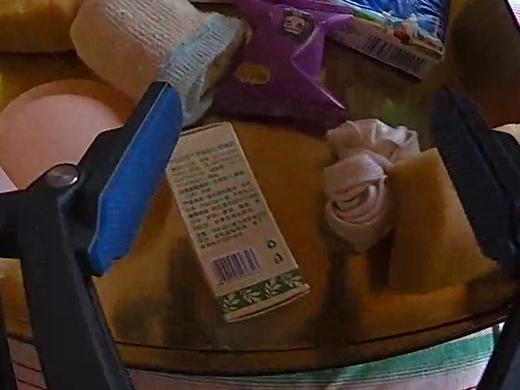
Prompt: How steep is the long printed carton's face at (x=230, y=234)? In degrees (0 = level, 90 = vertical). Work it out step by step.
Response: Normal (right, down, forward): x=0.07, y=-0.28, z=-0.96
Up: x=0.11, y=-0.29, z=-0.95
Result: 2 deg

